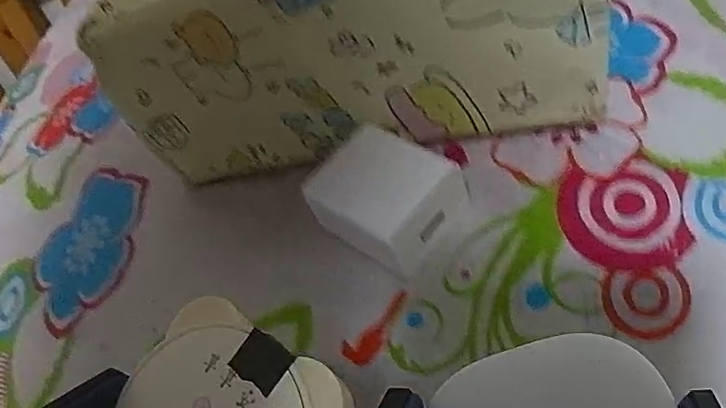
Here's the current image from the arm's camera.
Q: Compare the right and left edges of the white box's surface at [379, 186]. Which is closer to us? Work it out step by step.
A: Normal (right, down, forward): (-0.32, -0.58, -0.75)
Result: right
